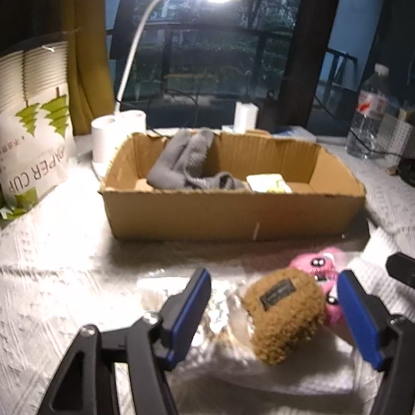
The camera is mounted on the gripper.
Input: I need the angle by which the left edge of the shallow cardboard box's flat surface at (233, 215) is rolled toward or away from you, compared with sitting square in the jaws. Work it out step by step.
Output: Normal (right, down, forward): [0.02, 0.73, -0.68]
Line between the fingertips: [0.97, 0.00, -0.26]
Result: Toward me by 12°
